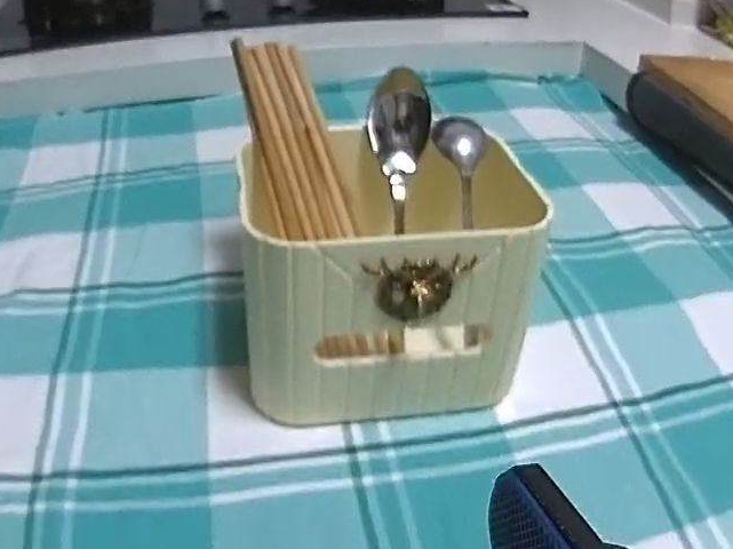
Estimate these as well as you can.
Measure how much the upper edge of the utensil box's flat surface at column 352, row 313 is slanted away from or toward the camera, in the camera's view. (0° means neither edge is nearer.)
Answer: toward the camera by 40 degrees
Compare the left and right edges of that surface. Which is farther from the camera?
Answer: the right edge
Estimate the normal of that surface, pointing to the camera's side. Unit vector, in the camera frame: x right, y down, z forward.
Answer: x=0.18, y=0.58, z=-0.79
